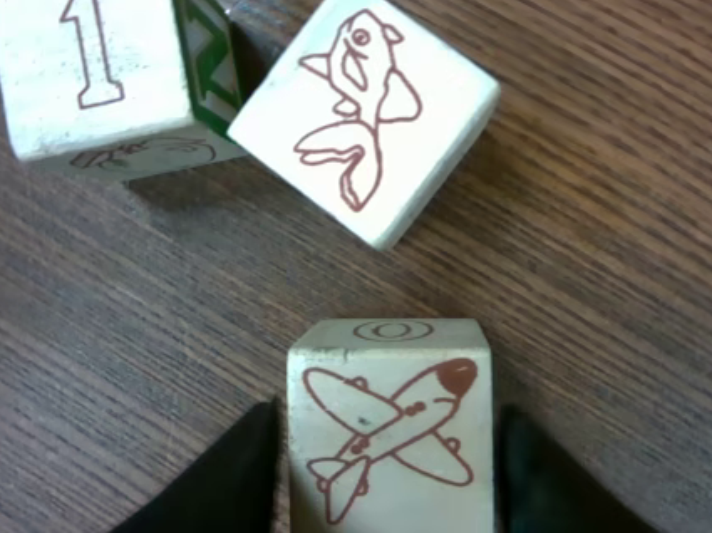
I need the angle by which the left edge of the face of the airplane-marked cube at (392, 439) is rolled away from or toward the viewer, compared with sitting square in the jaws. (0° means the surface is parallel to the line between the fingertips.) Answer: 2° away
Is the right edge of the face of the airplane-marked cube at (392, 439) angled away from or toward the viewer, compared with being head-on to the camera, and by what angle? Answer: 2° toward
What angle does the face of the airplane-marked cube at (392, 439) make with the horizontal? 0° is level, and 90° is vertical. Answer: 1°
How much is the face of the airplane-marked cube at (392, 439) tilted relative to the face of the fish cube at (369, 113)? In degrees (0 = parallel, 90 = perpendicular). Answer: 1°
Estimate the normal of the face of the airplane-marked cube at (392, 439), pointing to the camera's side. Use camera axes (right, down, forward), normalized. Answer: x=-0.11, y=0.05, z=-0.99
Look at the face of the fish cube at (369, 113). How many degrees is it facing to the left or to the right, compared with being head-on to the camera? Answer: 6° left
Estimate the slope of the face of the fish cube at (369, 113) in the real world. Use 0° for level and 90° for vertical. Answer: 0°
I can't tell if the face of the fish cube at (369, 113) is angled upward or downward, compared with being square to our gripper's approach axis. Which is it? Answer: up
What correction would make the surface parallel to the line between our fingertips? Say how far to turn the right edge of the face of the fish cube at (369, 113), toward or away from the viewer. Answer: turn it 4° away from the viewer
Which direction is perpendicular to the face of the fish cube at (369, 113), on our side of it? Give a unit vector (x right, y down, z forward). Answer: x=-0.13, y=0.05, z=-0.99
